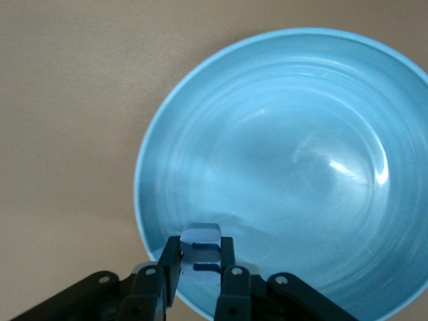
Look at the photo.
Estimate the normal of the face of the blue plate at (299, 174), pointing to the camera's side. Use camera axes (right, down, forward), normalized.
(-0.05, 0.18, -0.98)
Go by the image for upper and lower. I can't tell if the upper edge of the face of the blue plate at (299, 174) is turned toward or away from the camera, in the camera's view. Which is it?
Toward the camera.
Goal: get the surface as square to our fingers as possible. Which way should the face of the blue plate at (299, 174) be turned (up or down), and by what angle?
Turn it 6 deg up.
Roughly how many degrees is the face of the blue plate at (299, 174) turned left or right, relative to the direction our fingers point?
2 deg left.
